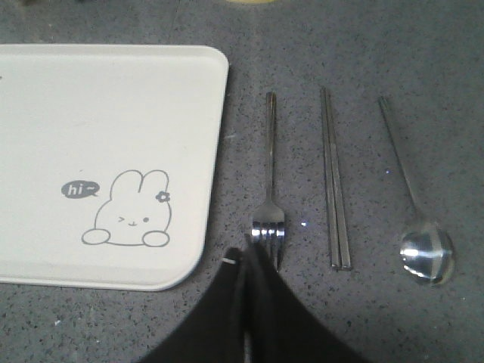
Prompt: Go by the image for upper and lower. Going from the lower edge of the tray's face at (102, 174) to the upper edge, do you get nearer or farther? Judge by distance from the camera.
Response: Farther

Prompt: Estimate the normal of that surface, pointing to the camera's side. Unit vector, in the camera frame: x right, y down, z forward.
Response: x=-0.04, y=-0.55, z=-0.84

